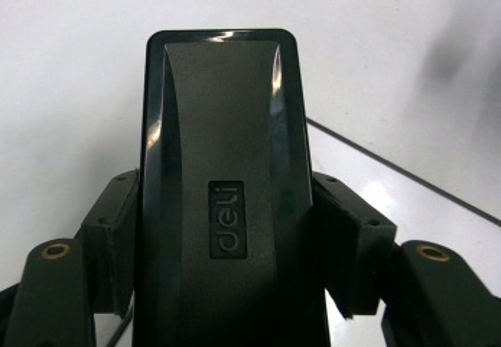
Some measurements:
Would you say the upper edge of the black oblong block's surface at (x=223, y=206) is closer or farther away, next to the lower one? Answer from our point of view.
Farther away
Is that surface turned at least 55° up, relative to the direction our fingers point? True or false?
False
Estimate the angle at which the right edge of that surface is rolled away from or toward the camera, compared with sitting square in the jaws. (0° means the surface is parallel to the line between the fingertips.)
Away by 1°
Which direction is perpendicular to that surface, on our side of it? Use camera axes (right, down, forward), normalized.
[0.18, -0.27, -0.95]
